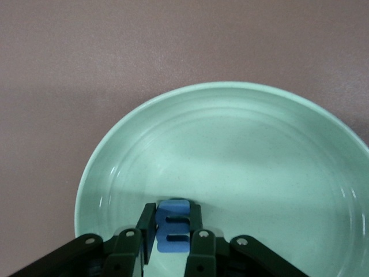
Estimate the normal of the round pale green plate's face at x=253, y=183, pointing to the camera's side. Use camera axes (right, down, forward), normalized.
[-0.16, 0.17, -0.97]
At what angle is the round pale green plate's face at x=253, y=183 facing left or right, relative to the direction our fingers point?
9 deg left
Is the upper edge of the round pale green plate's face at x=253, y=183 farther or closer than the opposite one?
Closer
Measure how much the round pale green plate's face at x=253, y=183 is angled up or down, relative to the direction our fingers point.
5 deg down
